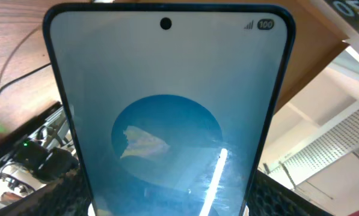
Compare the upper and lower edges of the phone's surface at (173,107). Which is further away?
Lower
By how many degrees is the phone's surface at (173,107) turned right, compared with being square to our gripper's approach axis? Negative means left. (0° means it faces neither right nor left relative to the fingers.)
-1
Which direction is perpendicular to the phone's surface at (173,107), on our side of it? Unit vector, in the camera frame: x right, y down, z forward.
[0.02, 0.42, -0.91]
